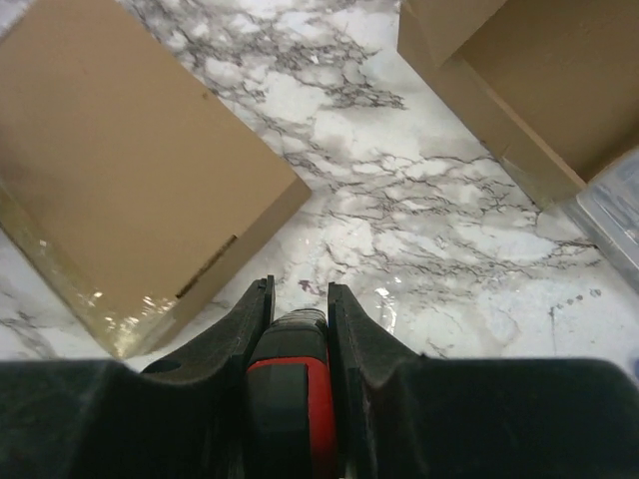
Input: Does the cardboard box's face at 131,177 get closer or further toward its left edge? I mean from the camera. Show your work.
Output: Normal (right, down, forward): (-0.12, -0.11, -0.99)
Result: Further
